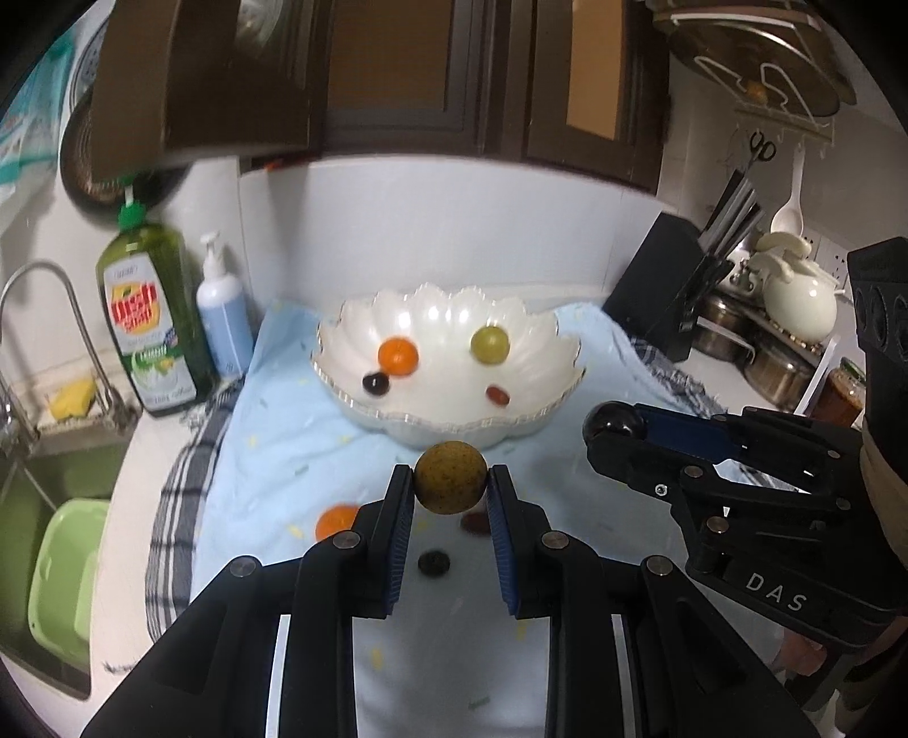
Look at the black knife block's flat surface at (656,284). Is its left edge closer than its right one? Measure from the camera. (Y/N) N
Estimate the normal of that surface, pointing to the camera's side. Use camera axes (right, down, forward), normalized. [-0.93, 0.17, -0.33]
